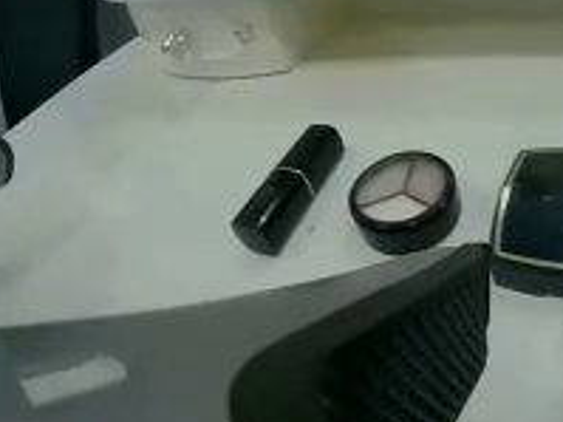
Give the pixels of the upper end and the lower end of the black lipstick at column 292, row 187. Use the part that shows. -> column 336, row 129 and column 247, row 248
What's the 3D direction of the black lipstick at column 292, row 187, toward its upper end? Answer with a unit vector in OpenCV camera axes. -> [0.52, -0.73, 0.44]
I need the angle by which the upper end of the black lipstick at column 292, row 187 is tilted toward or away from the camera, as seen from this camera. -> Away by 30 deg
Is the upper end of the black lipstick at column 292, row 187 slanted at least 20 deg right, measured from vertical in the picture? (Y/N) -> Y
